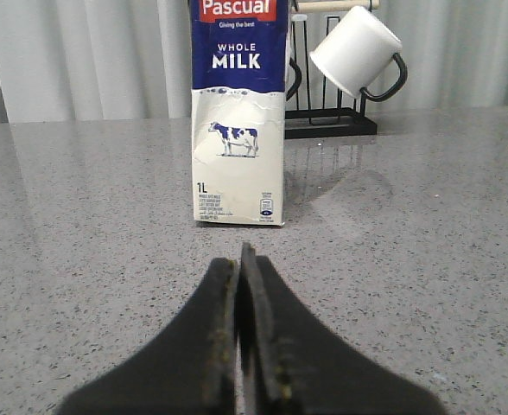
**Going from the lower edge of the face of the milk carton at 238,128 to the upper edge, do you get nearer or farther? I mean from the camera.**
Nearer.

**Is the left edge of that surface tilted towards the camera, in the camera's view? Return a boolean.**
False

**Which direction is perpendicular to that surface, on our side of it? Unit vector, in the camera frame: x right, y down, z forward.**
[-0.11, 0.39, -0.91]

